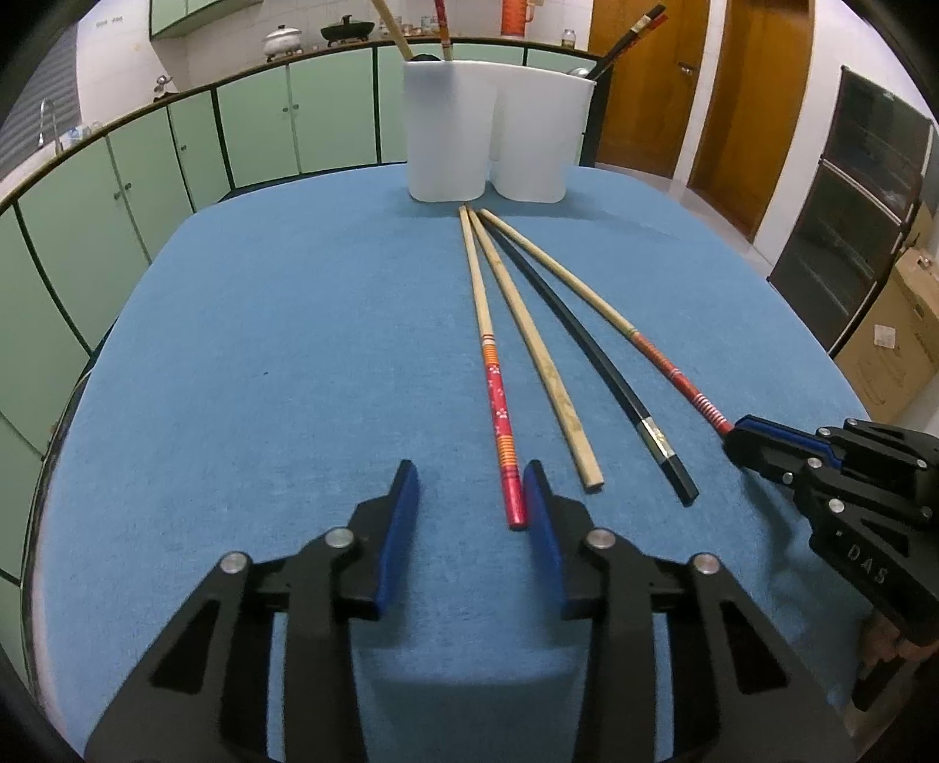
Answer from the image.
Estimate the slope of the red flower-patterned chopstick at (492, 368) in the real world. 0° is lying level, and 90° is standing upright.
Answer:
0 degrees
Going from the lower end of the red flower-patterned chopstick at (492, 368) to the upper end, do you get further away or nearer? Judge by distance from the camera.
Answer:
further away
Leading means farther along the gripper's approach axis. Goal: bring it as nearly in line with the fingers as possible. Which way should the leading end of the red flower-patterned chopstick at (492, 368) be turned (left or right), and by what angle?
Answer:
turn it right by 7 degrees
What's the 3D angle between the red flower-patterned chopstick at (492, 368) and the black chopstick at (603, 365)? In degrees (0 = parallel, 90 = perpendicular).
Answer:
15 degrees
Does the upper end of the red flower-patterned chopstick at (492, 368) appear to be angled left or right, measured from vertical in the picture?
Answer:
left
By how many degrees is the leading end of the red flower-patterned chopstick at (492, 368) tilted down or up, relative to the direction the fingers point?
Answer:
up by 37 degrees
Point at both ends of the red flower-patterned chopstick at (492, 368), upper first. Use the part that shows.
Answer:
(462, 206) and (519, 530)
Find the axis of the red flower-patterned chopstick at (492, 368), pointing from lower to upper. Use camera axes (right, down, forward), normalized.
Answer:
[-0.09, -0.78, 0.62]
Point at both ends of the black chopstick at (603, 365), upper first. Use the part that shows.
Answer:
(498, 237) and (693, 502)
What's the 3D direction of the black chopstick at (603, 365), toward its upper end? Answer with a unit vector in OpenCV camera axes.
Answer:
[-0.34, -0.73, 0.59]
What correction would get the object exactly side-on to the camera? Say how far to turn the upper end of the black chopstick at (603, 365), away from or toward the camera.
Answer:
turn it toward the camera by 34 degrees
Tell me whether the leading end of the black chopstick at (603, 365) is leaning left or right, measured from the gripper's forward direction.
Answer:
left
